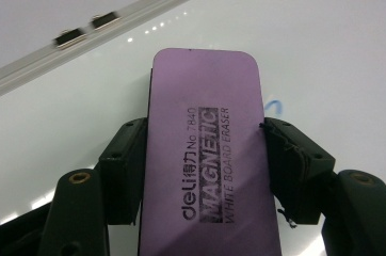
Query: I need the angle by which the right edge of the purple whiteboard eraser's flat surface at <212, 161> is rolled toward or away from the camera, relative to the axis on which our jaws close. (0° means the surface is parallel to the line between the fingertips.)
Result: 3° away from the camera.
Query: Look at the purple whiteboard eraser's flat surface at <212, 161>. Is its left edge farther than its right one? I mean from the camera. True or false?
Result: False.
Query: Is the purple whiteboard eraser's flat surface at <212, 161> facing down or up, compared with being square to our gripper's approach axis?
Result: Up.
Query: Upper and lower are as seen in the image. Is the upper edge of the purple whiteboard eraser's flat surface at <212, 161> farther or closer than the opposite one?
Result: Farther.
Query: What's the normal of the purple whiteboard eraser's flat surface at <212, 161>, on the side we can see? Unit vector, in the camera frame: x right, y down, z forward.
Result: [0.10, -0.37, -0.92]
